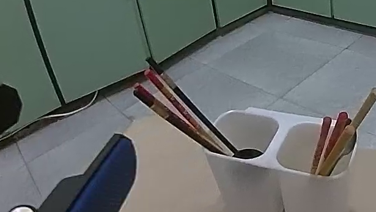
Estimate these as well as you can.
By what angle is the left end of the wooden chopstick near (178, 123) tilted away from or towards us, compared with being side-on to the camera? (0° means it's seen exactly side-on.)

34° towards

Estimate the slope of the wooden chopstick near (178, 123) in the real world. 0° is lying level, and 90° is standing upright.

60°

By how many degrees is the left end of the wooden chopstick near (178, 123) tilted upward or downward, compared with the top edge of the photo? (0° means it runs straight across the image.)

37° up

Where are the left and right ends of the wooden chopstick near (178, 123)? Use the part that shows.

(134, 87) and (224, 157)

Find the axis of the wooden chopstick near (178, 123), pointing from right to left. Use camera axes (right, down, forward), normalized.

(-0.65, -0.53, -0.55)

